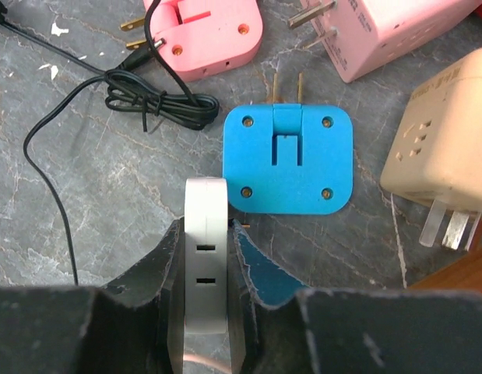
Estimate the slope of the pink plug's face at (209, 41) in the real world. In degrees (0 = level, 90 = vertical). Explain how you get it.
Normal (right, down, forward): [0.01, -0.01, -1.00]
Up: [0.01, -0.05, -1.00]
Result: 2°.
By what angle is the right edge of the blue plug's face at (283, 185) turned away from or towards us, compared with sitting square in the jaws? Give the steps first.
Normal (right, down, forward): [0.02, -0.05, -1.00]
Line between the fingertips: [1.00, 0.00, 0.09]
Result: Towards by 4°.
